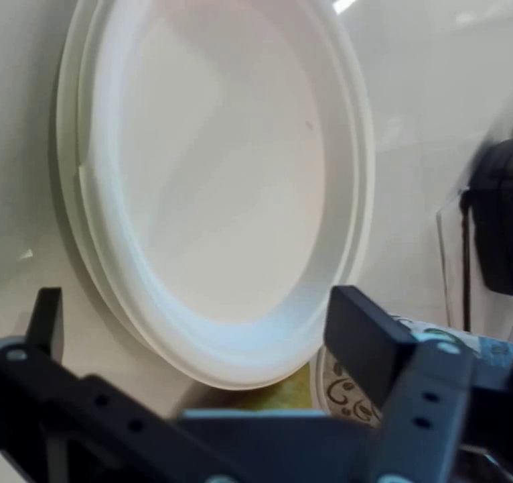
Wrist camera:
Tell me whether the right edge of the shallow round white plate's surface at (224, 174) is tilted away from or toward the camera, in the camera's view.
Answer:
Away from the camera.
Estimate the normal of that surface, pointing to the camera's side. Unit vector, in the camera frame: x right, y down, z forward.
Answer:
(0.80, 0.02, -0.60)
